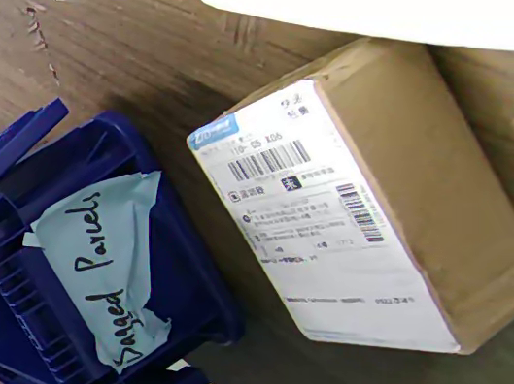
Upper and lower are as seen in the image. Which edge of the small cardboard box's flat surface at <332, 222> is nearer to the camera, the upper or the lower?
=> Upper
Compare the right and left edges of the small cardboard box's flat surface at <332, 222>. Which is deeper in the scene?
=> Left
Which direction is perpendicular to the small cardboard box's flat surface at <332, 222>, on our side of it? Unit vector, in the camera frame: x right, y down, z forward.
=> (-0.62, 0.47, -0.63)
